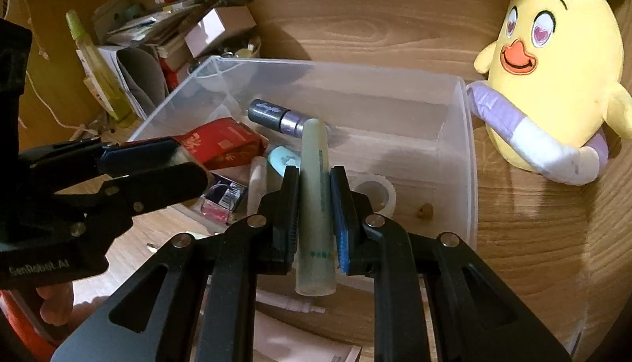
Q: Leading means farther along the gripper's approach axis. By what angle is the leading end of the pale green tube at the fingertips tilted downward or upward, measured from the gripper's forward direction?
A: Up by 27°
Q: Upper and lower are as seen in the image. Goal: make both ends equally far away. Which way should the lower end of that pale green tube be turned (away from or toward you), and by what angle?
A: Turn it away from me by 30°
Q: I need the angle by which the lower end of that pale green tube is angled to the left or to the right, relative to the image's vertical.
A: 0°
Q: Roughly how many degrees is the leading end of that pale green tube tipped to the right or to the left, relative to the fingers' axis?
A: Right by 1°
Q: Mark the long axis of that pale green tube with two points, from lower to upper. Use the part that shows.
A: (314, 295) and (314, 118)
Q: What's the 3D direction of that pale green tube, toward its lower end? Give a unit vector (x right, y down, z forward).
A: (0.00, 0.85, -0.53)
